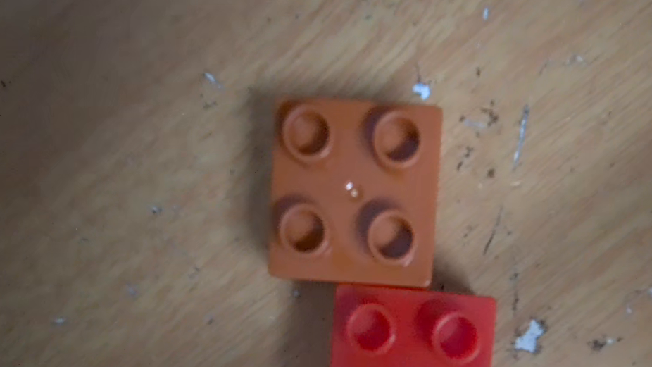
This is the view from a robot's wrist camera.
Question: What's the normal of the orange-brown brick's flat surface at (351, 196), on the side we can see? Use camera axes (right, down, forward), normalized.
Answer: [-0.15, -0.20, -0.97]

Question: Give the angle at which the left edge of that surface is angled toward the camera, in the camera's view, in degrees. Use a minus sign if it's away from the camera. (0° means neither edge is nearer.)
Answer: -6

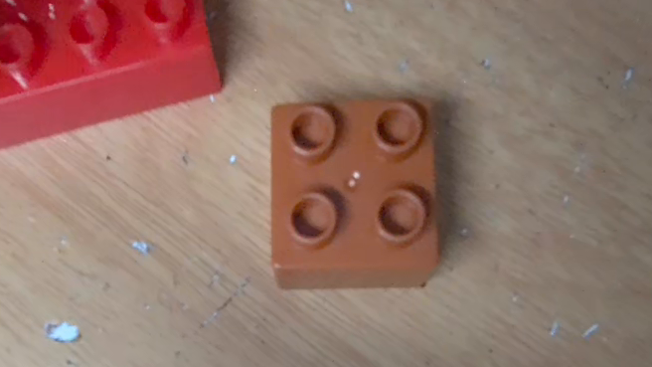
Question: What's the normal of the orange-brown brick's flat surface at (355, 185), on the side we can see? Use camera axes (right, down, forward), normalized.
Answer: [0.06, -0.28, -0.96]

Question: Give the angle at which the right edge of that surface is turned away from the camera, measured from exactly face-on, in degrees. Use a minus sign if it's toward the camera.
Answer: 6

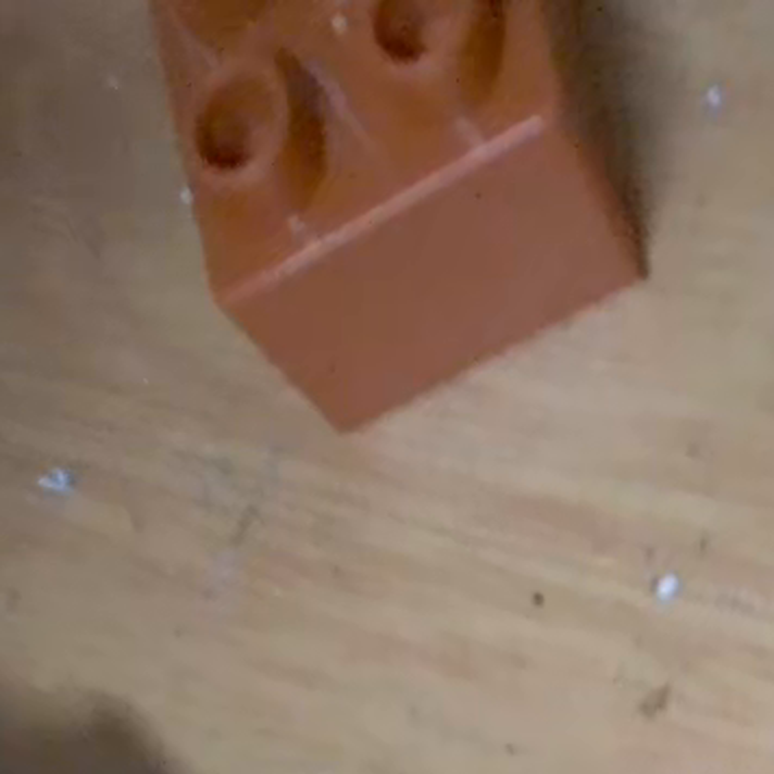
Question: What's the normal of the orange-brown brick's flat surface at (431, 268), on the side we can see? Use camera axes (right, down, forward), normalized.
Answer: [0.17, 0.78, -0.60]

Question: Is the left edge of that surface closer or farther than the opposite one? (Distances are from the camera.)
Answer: closer

